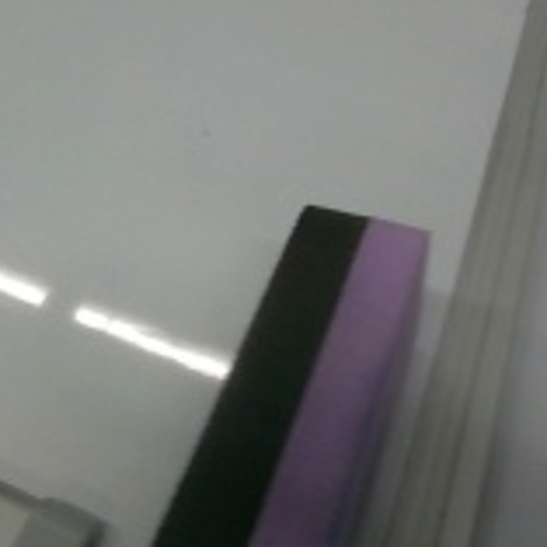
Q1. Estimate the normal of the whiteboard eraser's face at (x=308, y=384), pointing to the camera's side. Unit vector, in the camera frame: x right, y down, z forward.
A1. (-0.04, -0.57, -0.82)

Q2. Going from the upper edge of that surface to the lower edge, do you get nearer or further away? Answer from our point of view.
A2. nearer

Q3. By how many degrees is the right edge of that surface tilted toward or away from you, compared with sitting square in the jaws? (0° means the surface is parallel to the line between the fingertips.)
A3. toward me by 3 degrees

